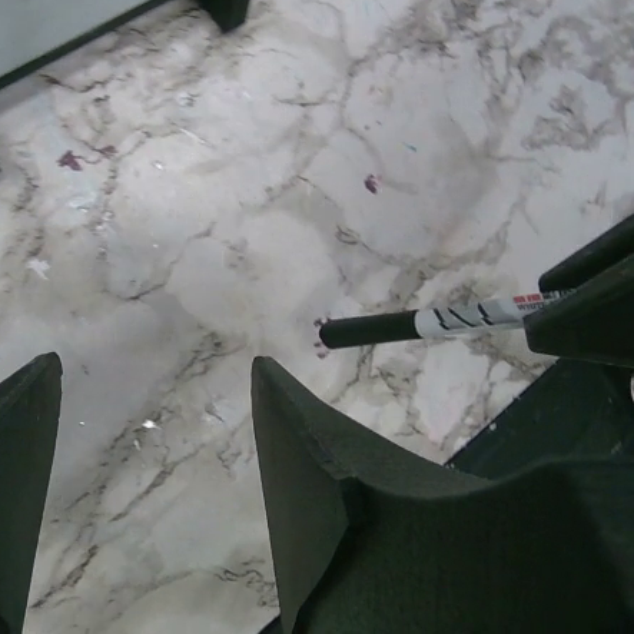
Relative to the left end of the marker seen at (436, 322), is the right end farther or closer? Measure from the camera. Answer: Closer.
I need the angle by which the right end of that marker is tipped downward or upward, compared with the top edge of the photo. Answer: 8° up.
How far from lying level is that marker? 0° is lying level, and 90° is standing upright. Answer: 75°.
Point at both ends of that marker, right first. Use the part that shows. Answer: (572, 304) and (320, 338)
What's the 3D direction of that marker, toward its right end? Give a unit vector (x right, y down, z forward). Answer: [0.76, -0.13, -0.64]
